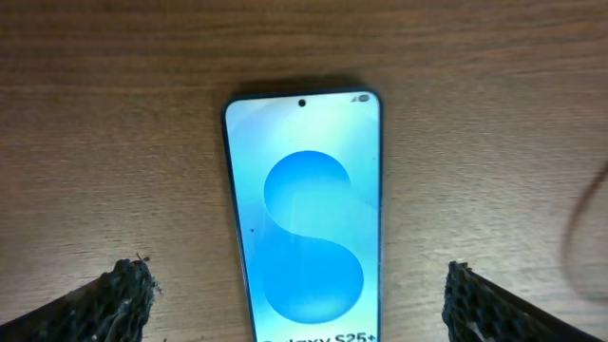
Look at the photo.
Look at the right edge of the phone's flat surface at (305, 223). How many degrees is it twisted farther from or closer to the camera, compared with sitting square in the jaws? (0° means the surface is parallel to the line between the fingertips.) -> 3° farther.
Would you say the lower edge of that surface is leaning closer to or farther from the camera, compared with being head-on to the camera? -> Farther.
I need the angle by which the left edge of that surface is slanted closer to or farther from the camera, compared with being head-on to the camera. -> 3° closer.
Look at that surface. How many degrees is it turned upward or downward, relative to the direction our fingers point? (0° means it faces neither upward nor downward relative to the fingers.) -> 10° up.
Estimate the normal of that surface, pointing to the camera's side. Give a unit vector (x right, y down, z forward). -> x=0.05, y=0.28, z=-0.96
